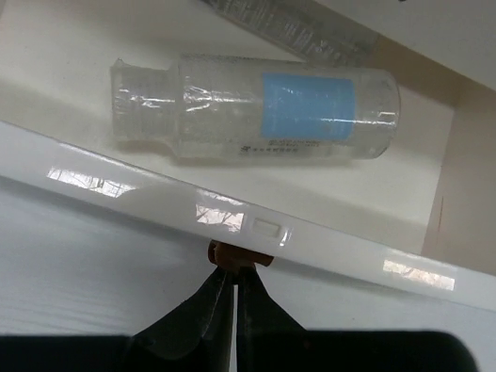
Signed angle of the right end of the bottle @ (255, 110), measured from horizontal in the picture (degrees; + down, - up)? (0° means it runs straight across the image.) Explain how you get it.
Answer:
Ends: right (398, 115); left (112, 106)
Result: 2
